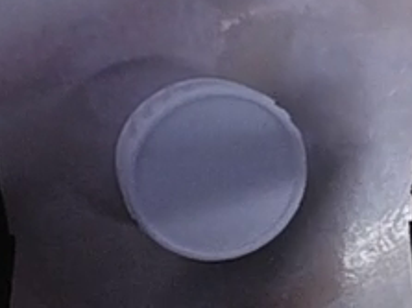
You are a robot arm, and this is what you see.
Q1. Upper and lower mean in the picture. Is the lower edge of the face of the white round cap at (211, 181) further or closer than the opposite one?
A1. further

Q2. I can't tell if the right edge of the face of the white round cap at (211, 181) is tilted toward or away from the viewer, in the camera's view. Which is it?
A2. away

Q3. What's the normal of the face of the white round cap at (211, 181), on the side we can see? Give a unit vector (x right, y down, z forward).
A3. [0.18, 0.22, -0.96]

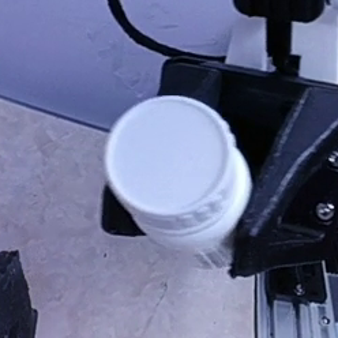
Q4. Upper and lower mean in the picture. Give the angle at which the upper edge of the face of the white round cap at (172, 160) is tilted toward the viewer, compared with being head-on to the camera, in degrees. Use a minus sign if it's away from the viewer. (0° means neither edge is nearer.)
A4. -17

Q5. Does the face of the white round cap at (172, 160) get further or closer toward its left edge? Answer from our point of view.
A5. further

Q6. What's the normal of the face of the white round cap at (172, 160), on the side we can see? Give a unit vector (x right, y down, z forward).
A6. [-0.16, -0.27, -0.95]

